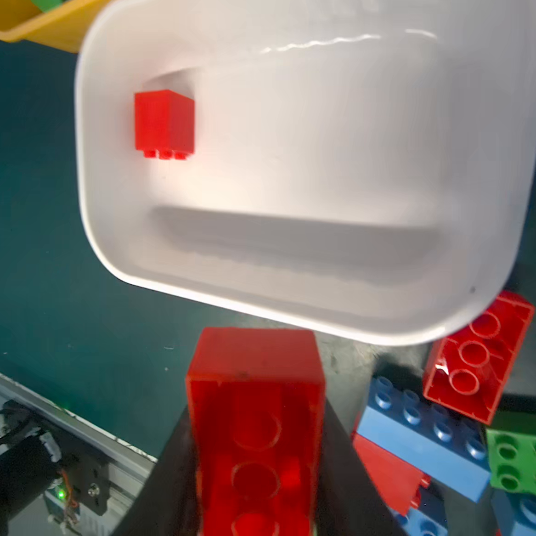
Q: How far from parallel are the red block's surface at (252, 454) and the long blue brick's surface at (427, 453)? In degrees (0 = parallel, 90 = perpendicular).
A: 22 degrees
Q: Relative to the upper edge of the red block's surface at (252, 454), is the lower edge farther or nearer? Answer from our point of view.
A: farther
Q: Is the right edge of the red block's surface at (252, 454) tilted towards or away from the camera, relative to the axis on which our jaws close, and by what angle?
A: towards the camera by 5 degrees
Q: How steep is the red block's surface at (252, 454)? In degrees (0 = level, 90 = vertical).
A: 22 degrees
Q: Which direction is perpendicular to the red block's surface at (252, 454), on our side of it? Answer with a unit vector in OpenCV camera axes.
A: x=-0.02, y=0.28, z=-0.96
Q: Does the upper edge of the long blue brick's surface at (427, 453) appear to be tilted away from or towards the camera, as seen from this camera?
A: towards the camera
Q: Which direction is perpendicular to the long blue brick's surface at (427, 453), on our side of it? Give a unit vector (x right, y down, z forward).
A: x=-0.39, y=0.26, z=-0.88
